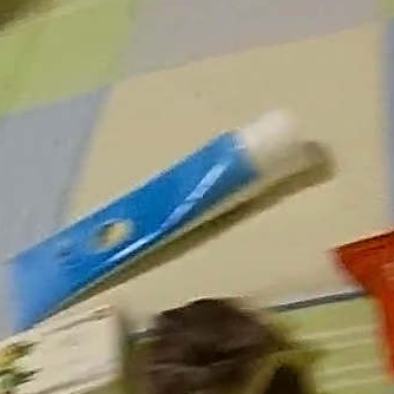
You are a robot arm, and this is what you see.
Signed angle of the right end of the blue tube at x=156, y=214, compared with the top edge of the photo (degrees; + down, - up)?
-30

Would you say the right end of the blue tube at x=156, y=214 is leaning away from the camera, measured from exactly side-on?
Nope

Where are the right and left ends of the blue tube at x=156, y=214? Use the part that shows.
x=311, y=130 and x=5, y=305

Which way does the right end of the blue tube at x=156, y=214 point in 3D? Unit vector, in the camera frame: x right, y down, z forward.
[0.85, -0.47, -0.24]

